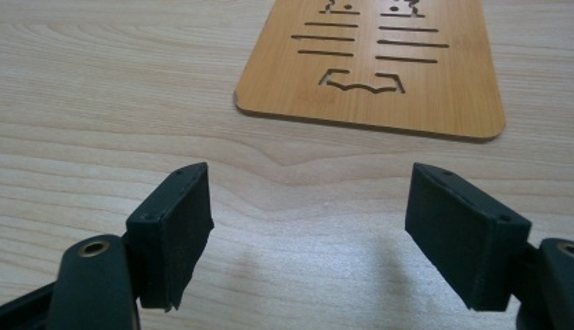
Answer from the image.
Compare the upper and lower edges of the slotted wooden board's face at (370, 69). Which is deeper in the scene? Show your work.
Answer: Normal (right, down, forward): (-0.08, -0.53, -0.84)
Result: Upper
